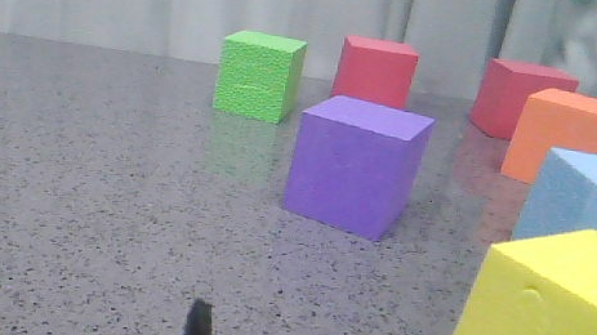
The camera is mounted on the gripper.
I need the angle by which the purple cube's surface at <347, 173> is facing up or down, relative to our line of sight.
15° down
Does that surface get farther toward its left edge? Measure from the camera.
Yep
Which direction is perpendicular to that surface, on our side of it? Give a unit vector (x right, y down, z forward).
[-0.38, 0.23, -0.90]
